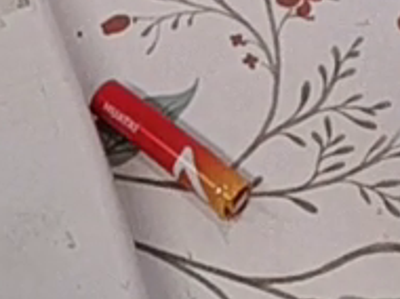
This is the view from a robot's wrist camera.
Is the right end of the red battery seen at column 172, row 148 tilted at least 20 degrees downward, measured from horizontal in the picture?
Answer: yes
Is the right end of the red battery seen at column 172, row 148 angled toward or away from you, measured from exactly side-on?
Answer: toward me
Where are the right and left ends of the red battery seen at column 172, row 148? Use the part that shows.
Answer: column 244, row 208 and column 97, row 90
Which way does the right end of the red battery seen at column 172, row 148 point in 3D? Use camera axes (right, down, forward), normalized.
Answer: (0.75, 0.58, -0.31)
